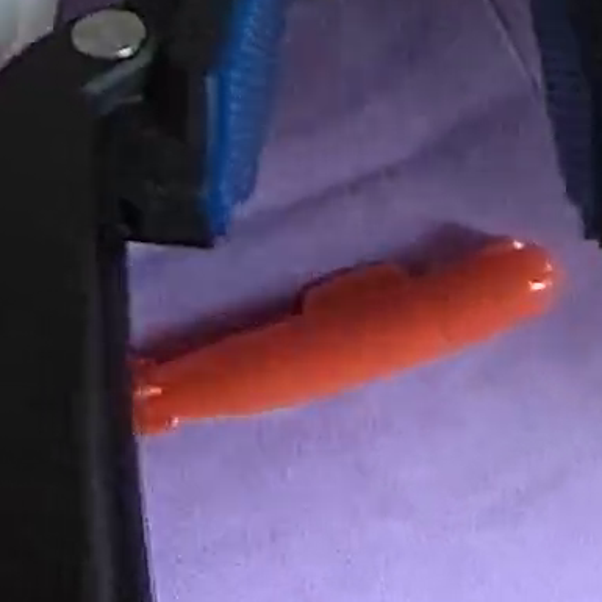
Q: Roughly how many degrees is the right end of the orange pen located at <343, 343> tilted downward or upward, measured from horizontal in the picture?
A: upward by 18°
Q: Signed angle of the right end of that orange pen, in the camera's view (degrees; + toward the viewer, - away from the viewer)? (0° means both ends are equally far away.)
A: 8
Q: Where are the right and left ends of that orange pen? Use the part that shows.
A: <553, 260> and <126, 402>
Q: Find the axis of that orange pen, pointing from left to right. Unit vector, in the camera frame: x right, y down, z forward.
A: (0.92, -0.35, -0.15)
